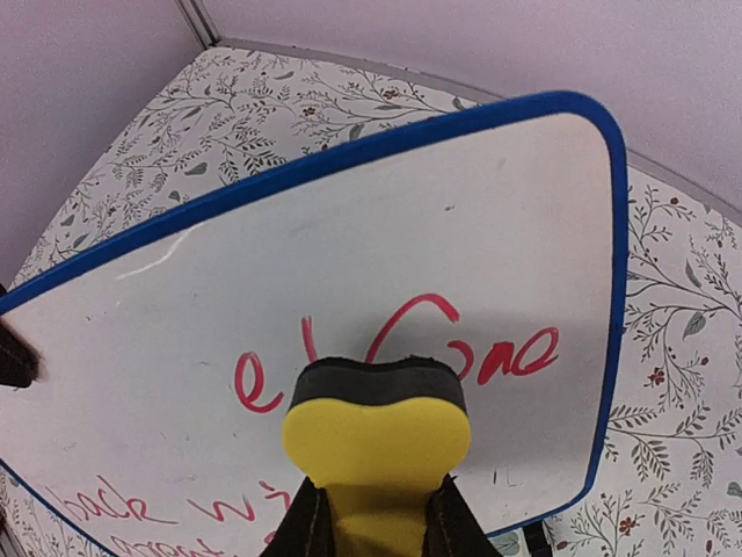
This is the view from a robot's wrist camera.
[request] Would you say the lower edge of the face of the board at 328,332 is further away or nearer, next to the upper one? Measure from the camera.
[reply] further away
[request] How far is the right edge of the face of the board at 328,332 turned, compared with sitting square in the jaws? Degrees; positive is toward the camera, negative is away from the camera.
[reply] -3
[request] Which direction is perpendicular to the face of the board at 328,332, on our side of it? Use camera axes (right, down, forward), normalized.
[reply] [0.06, 0.39, -0.92]
